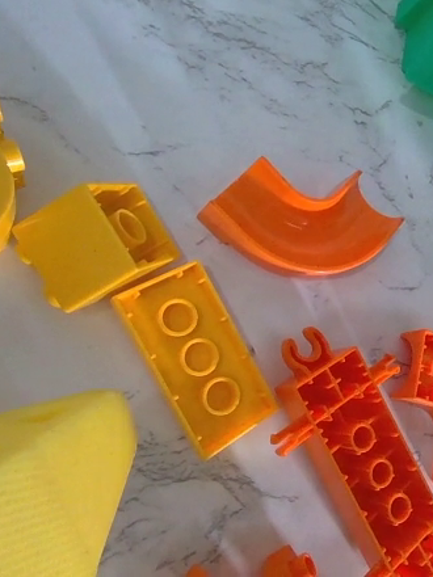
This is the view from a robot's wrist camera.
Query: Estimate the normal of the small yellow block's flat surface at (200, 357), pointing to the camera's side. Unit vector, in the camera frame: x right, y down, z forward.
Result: x=0.18, y=-0.16, z=-0.97
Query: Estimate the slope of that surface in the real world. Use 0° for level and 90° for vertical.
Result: 5 degrees
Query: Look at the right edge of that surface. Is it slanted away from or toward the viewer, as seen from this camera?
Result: away
